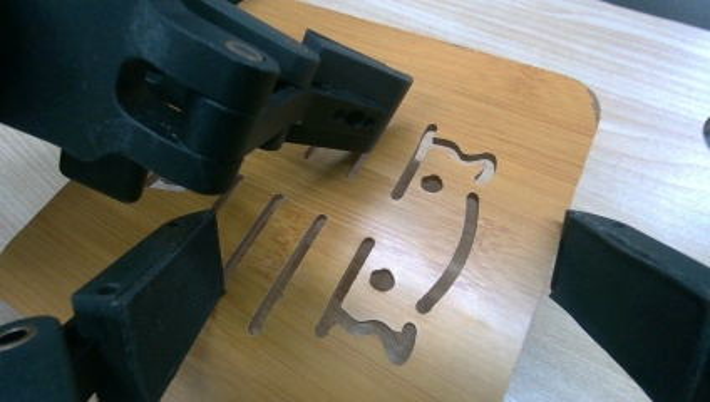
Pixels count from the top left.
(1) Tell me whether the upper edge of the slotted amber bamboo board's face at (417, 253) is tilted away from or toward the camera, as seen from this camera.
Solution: away
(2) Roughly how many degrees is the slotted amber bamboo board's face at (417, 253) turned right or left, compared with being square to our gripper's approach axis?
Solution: 12° left
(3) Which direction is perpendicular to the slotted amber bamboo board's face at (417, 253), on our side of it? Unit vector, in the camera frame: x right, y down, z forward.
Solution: x=-0.15, y=-0.41, z=-0.90
